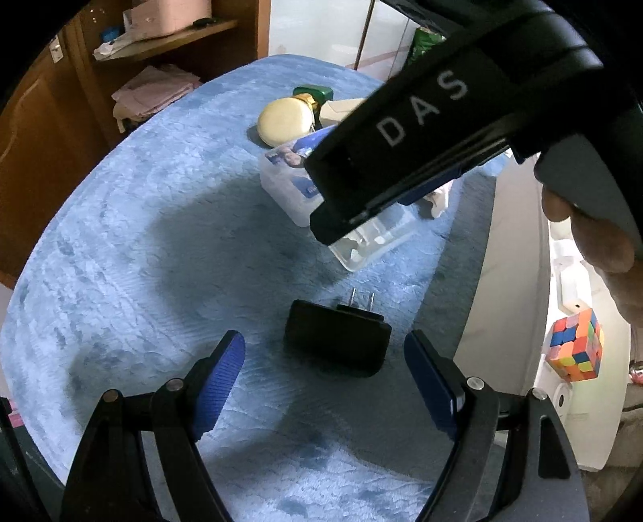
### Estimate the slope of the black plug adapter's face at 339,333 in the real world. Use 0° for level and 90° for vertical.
6°.

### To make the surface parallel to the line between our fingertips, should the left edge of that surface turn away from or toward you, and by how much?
Turn it away from me by 1°.

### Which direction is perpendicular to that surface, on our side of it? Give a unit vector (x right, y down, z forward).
x=0.03, y=-0.37, z=-0.93

